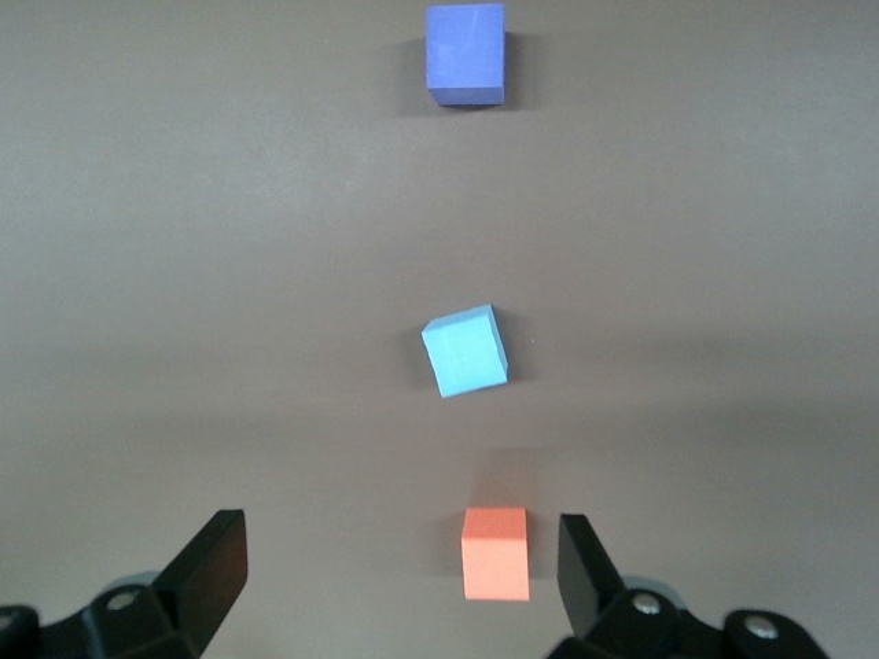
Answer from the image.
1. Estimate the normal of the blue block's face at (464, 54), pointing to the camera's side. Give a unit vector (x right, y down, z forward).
(-0.15, 0.22, -0.96)
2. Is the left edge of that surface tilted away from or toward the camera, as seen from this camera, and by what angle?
away from the camera by 6 degrees
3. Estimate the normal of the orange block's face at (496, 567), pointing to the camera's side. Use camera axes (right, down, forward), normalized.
(-0.12, 0.11, -0.99)
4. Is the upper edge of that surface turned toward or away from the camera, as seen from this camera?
toward the camera
